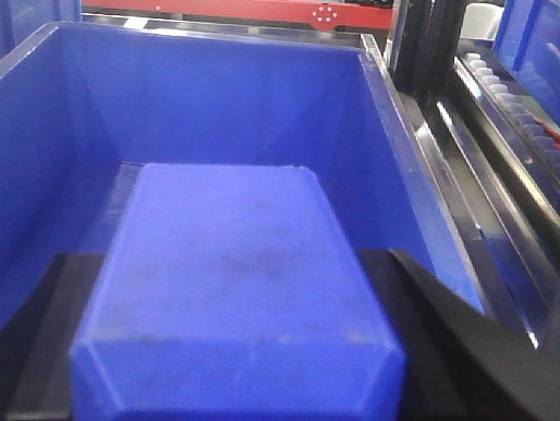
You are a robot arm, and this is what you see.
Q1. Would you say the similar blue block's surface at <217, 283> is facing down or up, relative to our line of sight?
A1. Up.

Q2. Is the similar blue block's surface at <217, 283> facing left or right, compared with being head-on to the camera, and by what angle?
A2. 3° right.

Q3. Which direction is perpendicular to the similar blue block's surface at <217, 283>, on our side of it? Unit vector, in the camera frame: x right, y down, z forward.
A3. x=0.08, y=-0.87, z=-0.49

